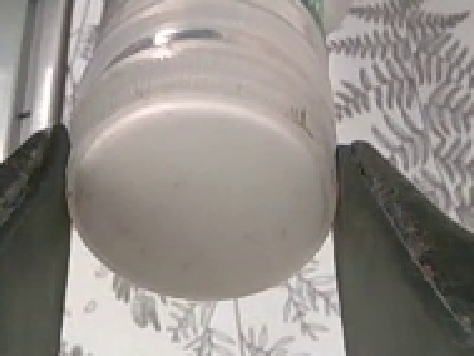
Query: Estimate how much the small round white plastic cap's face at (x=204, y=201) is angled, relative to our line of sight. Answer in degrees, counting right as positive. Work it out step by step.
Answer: Normal (right, down, forward): x=0.01, y=0.63, z=-0.78
Result: -2
